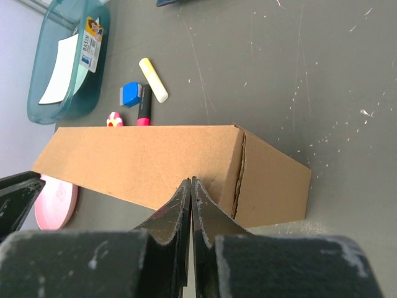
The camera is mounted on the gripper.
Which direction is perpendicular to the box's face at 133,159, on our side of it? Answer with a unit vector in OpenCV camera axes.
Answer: x=-0.55, y=-0.37, z=-0.75
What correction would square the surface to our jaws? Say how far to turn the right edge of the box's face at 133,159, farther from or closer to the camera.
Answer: turn it 34° farther from the camera
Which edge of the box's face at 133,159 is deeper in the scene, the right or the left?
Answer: left
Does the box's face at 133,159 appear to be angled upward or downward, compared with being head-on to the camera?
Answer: up
